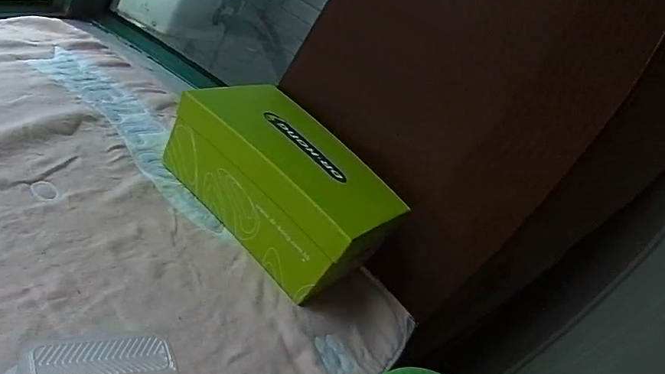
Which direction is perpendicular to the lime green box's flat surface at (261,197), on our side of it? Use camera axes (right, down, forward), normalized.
[-0.49, 0.17, -0.85]

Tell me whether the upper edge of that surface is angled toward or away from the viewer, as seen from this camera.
Toward.

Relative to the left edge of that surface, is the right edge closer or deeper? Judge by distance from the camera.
Closer.

